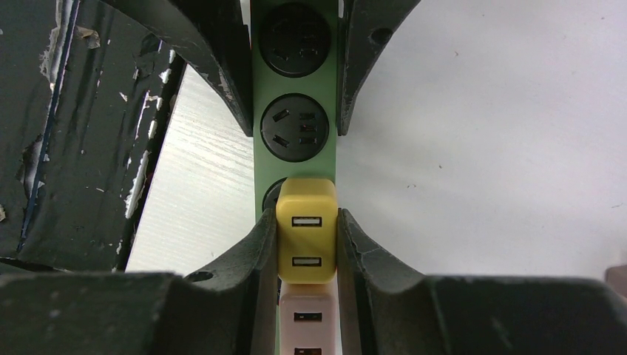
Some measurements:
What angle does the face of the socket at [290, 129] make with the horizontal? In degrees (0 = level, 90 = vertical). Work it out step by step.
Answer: Normal (right, down, forward): (0.05, 0.20, -0.98)
Up: (0.04, 0.19, -0.98)
Result: 1°.
